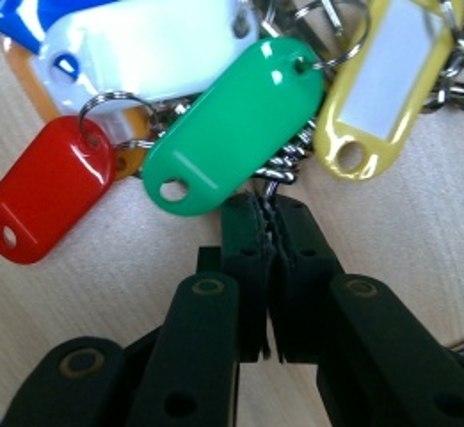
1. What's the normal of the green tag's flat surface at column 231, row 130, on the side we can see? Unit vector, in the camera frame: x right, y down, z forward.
x=0.07, y=0.31, z=-0.95
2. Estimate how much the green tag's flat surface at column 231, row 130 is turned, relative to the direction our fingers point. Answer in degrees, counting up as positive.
0
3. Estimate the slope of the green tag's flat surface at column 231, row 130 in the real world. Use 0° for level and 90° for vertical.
3°
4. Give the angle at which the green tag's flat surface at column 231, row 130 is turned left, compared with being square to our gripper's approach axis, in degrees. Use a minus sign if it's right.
-3
